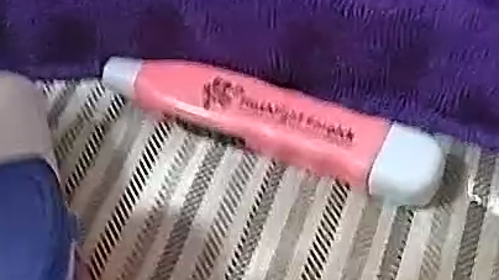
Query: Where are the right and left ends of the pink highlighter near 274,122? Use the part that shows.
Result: 441,184 and 105,66
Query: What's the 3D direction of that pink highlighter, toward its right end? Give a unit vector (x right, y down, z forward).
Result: [0.88, 0.32, -0.34]
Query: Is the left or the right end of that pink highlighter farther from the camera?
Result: Left.
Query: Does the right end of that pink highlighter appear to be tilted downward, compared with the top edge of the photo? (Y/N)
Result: Y
